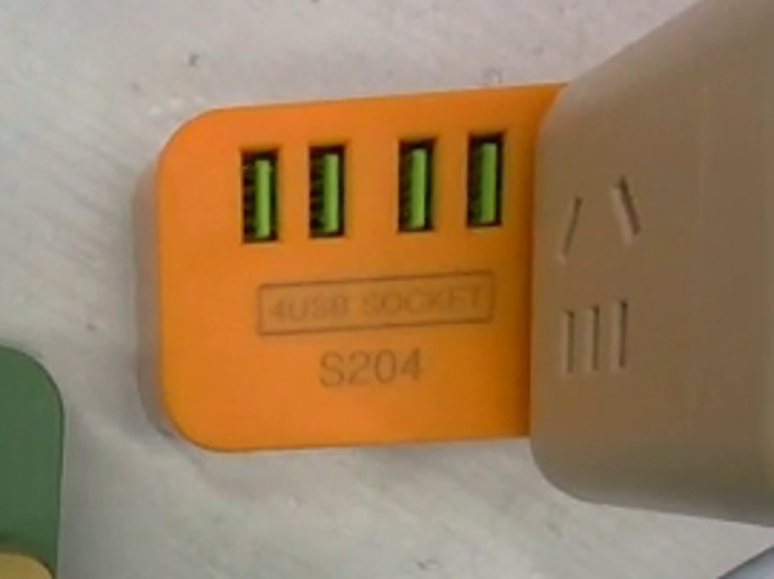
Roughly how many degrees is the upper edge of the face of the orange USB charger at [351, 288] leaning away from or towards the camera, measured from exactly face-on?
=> away by 4 deg
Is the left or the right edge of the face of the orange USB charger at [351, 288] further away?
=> right
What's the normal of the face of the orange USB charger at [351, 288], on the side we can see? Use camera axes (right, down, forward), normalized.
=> x=0.27, y=-0.06, z=-0.96
